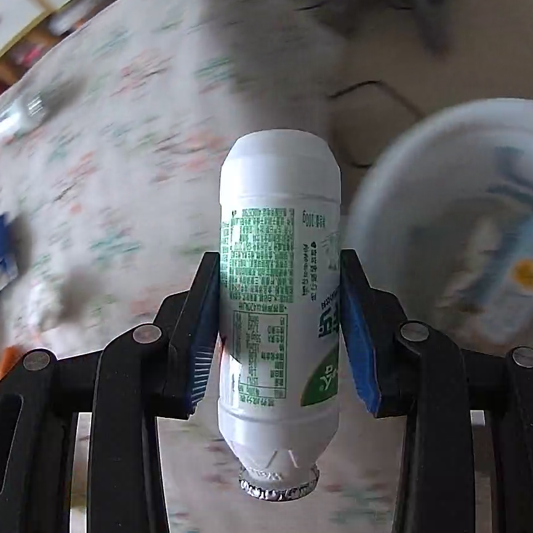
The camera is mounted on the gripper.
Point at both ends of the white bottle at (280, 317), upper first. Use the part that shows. (278, 130) and (282, 500)
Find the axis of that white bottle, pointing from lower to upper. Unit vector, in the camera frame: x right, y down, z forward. x=0.00, y=-1.00, z=0.02
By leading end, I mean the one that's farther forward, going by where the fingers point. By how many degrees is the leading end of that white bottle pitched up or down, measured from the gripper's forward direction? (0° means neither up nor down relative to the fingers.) 59° up.
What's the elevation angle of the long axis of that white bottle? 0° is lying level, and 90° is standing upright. 5°.
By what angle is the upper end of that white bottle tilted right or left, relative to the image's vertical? 1° left.
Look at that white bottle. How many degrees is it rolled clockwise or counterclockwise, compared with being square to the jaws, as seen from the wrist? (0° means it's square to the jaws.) 1° counterclockwise.
